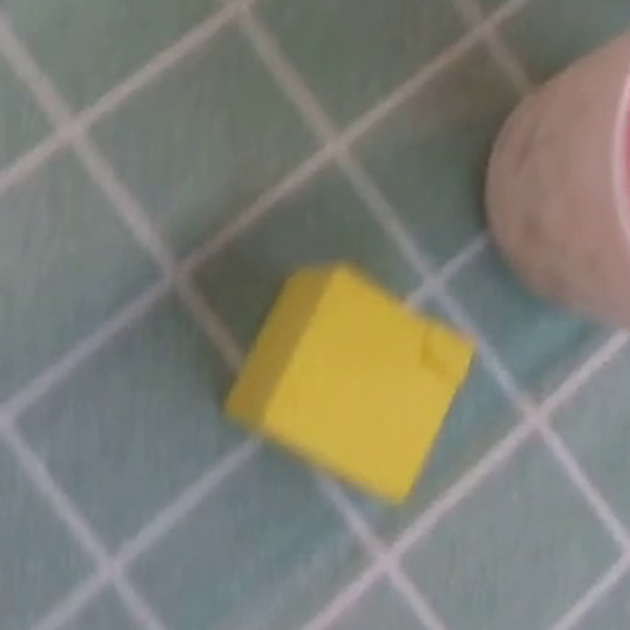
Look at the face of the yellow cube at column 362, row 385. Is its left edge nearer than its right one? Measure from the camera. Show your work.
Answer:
Normal (right, down, forward): x=0.28, y=0.02, z=-0.96
Result: yep
